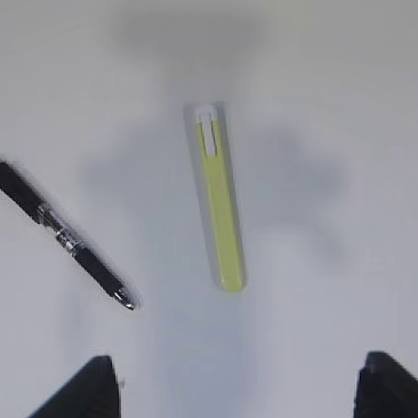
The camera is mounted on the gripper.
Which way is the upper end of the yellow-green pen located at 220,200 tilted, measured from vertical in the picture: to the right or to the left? to the left
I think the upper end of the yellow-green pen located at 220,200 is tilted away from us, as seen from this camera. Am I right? yes
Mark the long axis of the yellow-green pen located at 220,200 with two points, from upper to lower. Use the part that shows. 205,104 and 235,291
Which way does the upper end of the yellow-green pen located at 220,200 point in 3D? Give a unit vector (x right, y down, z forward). (-0.15, -0.98, 0.13)
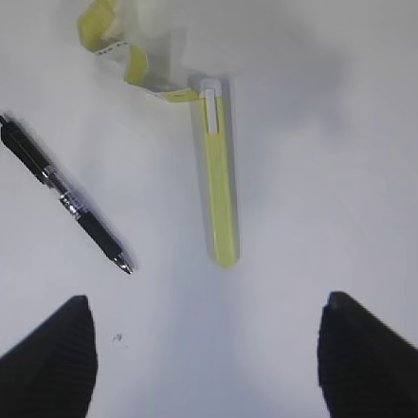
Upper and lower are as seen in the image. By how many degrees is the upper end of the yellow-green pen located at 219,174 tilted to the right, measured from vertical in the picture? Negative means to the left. -5
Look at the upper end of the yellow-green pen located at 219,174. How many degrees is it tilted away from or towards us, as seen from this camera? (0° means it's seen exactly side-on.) towards us by 4 degrees
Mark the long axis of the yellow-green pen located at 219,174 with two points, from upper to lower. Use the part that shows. 211,78 and 227,267
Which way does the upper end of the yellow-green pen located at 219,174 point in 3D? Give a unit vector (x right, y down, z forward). (-0.09, -0.99, -0.13)
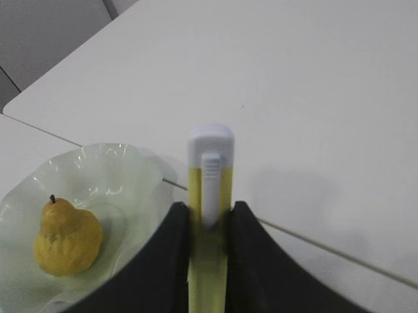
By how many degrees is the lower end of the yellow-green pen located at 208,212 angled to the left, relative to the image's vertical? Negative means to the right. 0
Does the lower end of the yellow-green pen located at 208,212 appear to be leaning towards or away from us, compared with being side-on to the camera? away from us
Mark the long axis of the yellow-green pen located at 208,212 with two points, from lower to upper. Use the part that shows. 208,312 and 208,125
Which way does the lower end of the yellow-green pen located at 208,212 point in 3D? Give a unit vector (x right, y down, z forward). (0.00, 0.94, 0.35)
